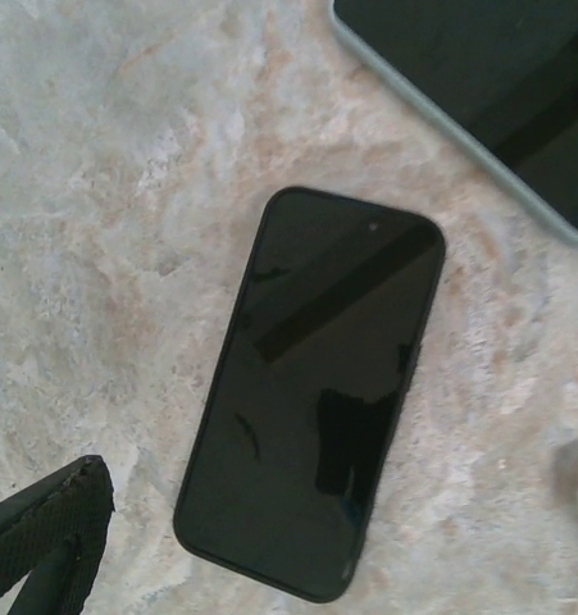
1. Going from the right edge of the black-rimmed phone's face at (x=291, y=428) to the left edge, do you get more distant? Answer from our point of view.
Yep
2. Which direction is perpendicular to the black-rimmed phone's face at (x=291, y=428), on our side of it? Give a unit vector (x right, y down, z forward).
(-0.23, -0.13, -0.96)
